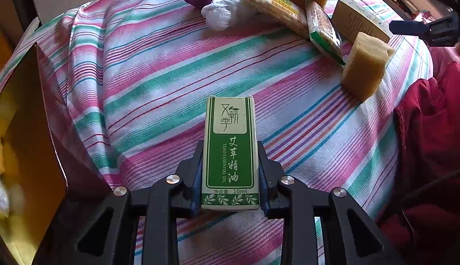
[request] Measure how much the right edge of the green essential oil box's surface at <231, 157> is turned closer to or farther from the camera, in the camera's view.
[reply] 2° farther
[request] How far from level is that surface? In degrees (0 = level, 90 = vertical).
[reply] 1°
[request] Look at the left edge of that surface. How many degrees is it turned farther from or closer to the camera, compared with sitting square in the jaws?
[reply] 0°
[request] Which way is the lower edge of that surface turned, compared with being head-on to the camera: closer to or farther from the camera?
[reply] closer
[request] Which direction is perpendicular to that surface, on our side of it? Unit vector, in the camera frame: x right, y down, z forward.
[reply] x=0.02, y=-0.38, z=-0.92
